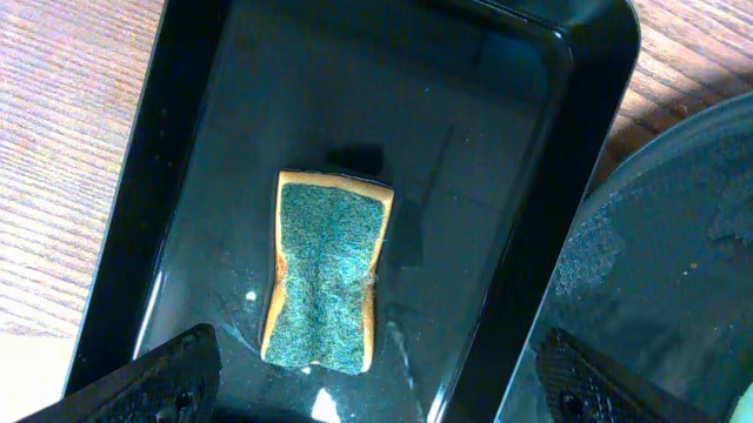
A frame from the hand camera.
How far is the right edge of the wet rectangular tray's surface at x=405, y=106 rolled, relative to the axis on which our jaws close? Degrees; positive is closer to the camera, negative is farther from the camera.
-4
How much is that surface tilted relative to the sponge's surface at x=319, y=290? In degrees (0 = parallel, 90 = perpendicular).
4°
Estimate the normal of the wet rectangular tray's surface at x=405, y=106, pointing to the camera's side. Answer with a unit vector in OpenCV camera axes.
[0.06, 0.13, -0.99]
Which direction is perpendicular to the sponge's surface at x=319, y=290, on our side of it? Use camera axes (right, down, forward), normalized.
[0.07, 0.19, -0.98]
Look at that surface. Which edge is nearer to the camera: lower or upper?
upper
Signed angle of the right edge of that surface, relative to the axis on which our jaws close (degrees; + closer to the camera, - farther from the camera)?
-5
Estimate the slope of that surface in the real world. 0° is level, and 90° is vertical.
4°
